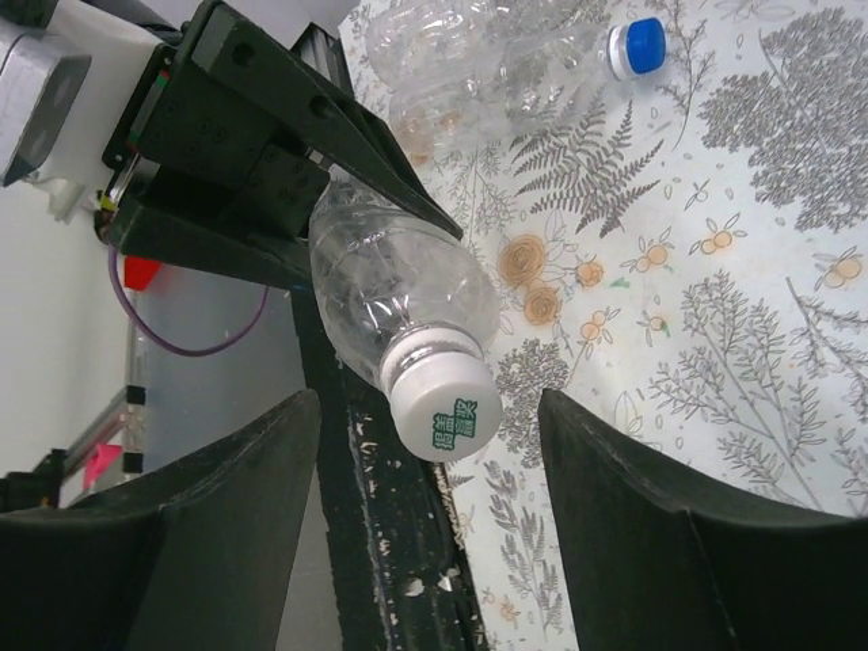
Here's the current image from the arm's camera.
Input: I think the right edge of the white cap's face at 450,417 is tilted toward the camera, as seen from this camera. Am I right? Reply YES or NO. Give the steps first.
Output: Normal (right, down, forward): [0.20, 0.47, -0.86]
Result: NO
